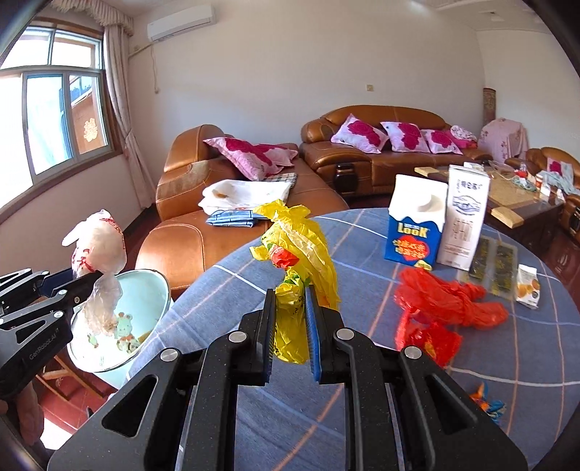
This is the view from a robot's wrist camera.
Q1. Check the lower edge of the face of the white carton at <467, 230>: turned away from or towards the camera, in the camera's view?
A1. away

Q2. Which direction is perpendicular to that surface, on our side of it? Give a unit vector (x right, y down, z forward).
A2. x=-0.62, y=0.43, z=-0.66

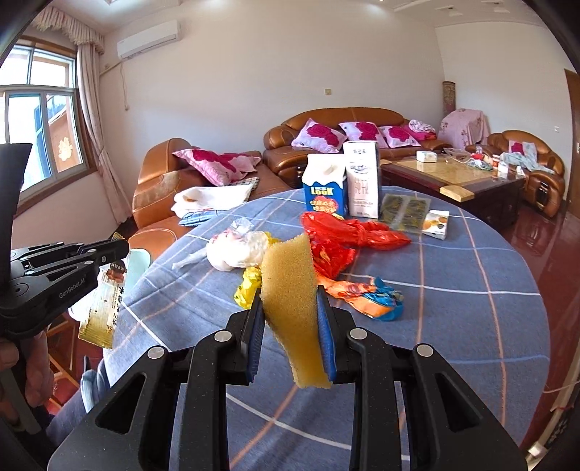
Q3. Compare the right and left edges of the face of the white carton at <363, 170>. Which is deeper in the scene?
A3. left

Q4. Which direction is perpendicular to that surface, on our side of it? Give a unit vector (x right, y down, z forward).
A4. x=-0.52, y=0.47, z=-0.71

